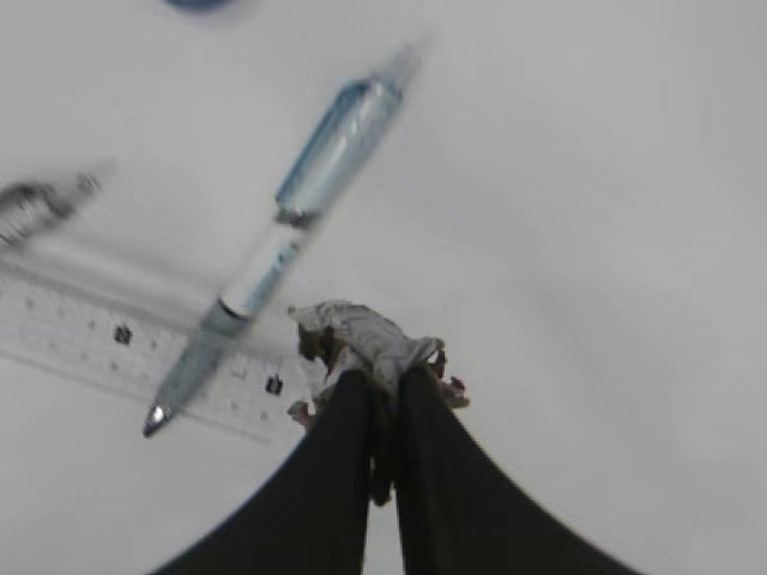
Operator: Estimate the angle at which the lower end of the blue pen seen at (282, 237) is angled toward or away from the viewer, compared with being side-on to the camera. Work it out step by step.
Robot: Ends: lower (150, 439); upper (406, 44)
Axis, upper to lower (right, down, forward): (-0.56, 0.80, 0.21)
Result: 15 deg away
